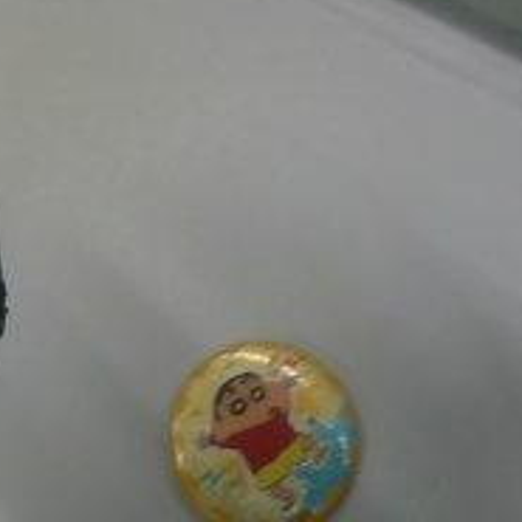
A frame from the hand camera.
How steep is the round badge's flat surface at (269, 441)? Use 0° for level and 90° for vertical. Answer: 3°.
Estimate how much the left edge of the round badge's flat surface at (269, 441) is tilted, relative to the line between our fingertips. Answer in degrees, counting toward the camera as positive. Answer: -2
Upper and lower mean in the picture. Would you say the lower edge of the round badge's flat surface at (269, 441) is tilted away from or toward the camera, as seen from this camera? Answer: Toward.
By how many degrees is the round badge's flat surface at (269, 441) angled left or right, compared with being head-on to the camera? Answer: Right by 1°.
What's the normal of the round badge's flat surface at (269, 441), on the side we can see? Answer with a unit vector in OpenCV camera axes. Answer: x=0.01, y=-0.46, z=-0.89
